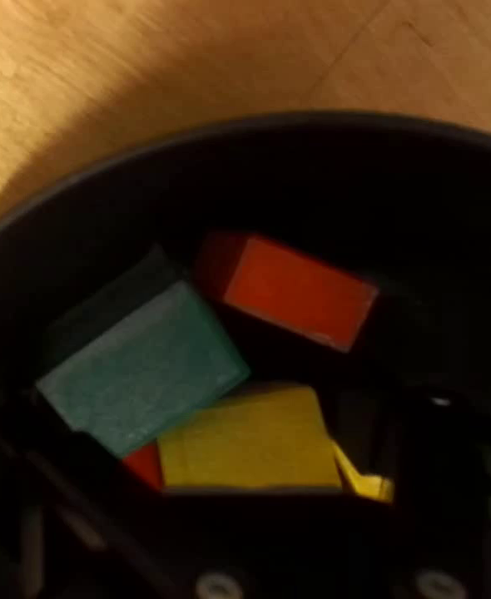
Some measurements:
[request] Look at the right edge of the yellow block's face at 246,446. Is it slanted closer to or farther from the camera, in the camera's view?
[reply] farther
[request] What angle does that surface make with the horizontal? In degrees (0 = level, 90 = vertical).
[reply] 33 degrees
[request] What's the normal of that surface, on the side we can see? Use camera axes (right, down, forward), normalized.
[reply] x=0.26, y=-0.23, z=-0.94
